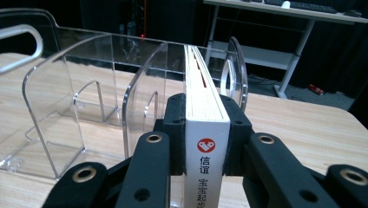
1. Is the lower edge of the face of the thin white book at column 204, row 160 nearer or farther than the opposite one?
farther
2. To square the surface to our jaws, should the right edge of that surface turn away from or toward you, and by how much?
turn it 2 deg toward me
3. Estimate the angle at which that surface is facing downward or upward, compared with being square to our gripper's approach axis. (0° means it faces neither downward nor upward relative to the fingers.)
6 deg down
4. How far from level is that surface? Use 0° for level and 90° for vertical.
80 deg
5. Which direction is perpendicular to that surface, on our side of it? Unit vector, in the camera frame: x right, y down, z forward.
(0.03, 0.41, -0.91)
